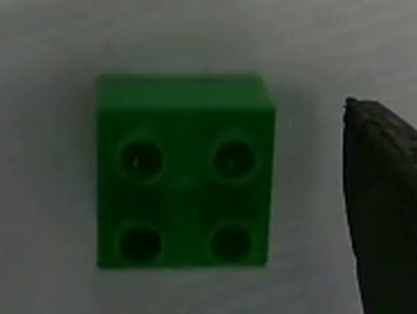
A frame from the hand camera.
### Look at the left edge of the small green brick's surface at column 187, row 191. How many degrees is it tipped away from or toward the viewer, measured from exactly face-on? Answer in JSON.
{"direction": "toward", "degrees": 8}

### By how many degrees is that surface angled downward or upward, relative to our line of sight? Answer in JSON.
{"direction": "down", "degrees": 25}

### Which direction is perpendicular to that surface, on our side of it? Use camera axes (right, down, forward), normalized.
[0.14, 0.39, -0.91]

